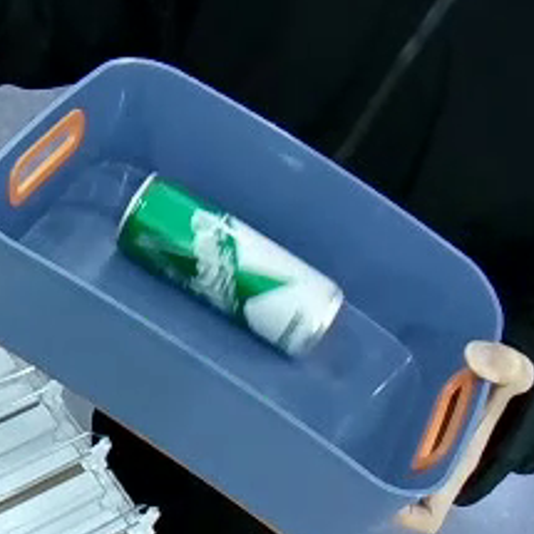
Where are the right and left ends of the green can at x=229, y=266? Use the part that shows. x=326, y=332 and x=130, y=204
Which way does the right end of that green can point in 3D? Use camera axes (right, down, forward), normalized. [0.84, 0.54, -0.04]
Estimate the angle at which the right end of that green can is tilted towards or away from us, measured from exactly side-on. Towards us by 4 degrees.
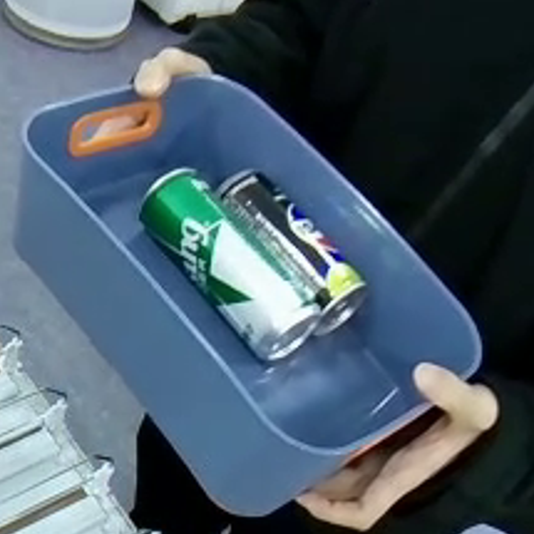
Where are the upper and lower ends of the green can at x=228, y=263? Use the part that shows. x=153, y=183 and x=299, y=346
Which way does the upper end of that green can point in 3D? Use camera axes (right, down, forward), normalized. [-0.64, -0.72, 0.27]
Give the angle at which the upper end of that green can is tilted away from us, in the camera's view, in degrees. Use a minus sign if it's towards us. 18
